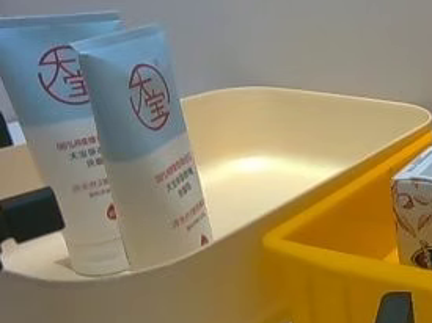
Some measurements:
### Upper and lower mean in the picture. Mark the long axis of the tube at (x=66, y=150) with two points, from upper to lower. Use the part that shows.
(x=19, y=16) and (x=109, y=273)

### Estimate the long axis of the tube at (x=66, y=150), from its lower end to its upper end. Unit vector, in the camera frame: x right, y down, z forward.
x=-0.22, y=-0.95, z=-0.24

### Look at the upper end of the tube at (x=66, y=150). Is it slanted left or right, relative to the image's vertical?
left

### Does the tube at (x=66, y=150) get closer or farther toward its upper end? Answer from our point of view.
closer

